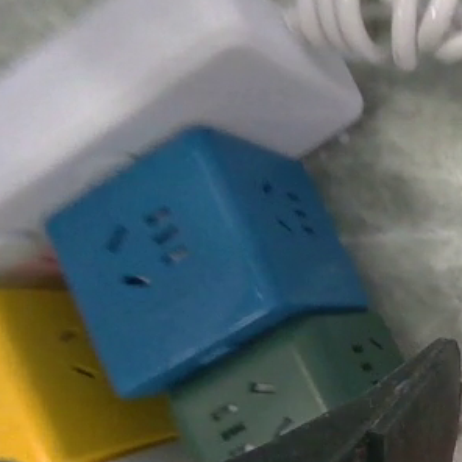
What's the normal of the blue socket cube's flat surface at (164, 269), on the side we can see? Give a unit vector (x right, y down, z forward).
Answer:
x=-0.56, y=-0.09, z=-0.83
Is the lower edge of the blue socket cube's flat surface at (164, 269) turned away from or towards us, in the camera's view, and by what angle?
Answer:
Towards us by 3°.
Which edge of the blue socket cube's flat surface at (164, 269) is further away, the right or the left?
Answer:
The left edge.
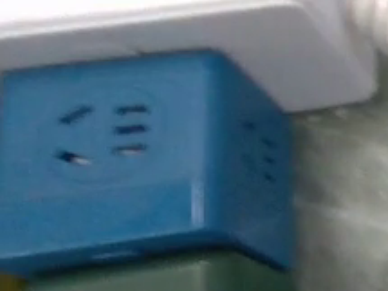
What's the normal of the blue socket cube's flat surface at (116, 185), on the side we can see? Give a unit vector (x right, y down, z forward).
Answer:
x=-0.40, y=-0.34, z=-0.85
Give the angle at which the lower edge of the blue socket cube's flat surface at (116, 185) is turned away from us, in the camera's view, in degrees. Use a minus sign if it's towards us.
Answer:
-20
